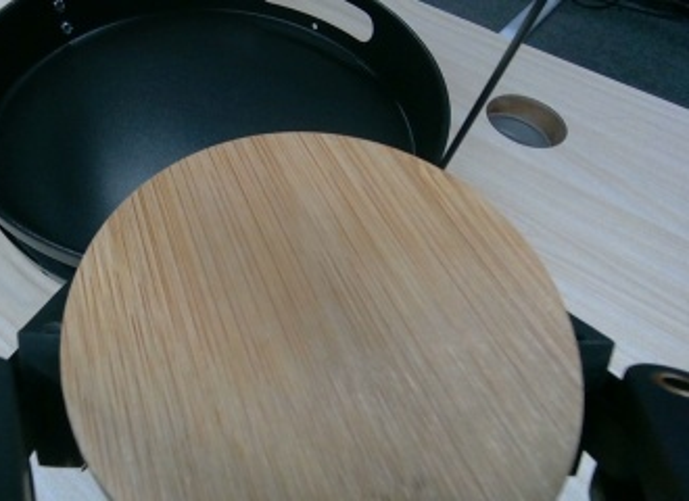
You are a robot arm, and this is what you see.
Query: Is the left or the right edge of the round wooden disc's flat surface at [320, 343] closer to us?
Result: Left
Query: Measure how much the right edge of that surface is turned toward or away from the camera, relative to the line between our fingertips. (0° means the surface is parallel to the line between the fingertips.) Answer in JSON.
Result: {"direction": "none", "degrees": 0}
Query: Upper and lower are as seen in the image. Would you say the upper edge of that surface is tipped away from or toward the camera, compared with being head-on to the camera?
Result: Away
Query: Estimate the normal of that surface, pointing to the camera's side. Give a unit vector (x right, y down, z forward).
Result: (0.18, -0.52, -0.83)
